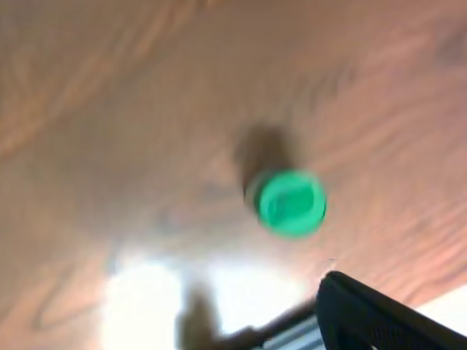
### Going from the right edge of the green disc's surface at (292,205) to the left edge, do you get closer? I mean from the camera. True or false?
True.

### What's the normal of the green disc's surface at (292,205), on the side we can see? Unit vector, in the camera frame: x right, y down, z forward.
(0.14, 0.00, -0.99)

